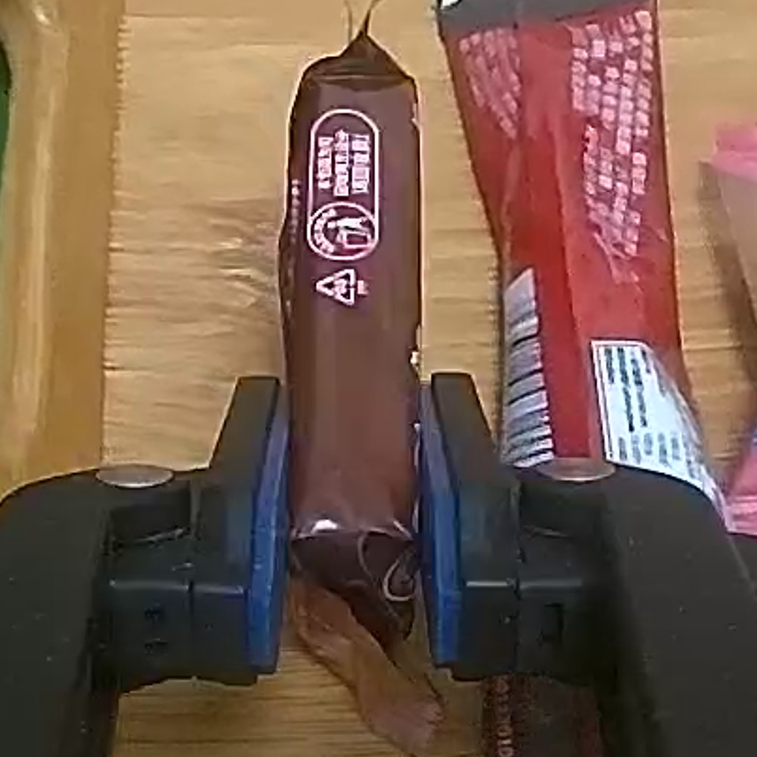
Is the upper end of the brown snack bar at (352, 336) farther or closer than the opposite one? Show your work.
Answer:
Ends: upper (345, 25); lower (359, 645)
Axis, lower to upper (right, down, forward): [-0.03, -0.87, 0.49]
Result: farther
